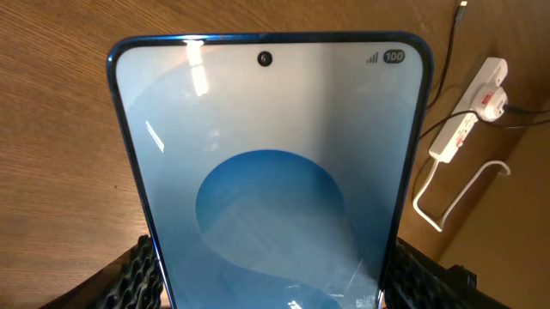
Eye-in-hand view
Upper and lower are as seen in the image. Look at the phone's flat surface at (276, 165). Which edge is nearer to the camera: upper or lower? upper
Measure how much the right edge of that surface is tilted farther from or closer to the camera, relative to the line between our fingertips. 0 degrees
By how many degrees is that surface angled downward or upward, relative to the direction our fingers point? 3 degrees up
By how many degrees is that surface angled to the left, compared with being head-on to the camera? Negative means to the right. 0
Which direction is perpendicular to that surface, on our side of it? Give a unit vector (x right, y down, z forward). [-0.01, 0.39, -0.92]
